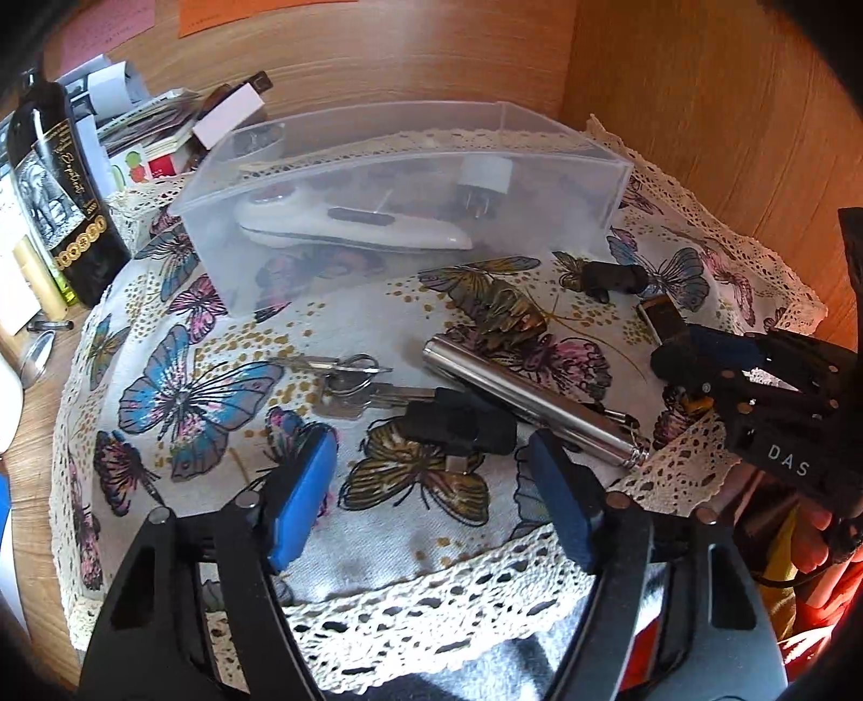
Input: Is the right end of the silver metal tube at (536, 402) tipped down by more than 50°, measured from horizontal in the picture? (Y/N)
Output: N
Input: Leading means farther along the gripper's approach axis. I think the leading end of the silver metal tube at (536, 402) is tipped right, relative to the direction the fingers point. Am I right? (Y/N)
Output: N
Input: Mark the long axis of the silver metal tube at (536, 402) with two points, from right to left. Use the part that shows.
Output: (644, 460) and (425, 343)
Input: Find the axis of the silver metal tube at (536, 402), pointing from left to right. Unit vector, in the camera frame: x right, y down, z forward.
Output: (0.84, 0.45, -0.29)
